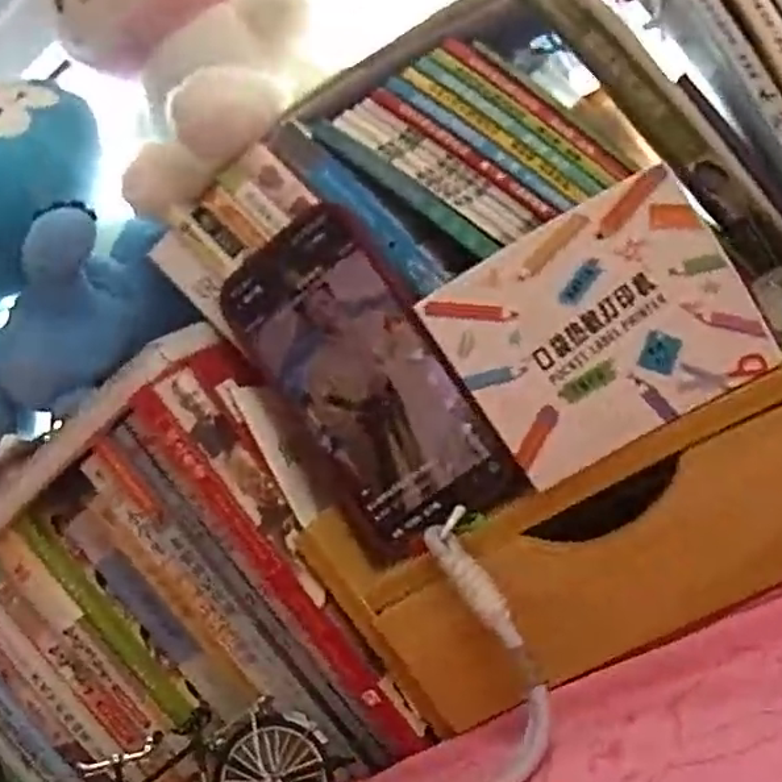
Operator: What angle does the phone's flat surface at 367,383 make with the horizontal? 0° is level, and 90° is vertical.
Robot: 74°.
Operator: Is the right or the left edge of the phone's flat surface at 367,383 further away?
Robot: Left.
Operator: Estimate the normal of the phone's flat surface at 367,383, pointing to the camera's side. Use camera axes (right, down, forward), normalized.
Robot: (-0.39, 0.01, -0.92)
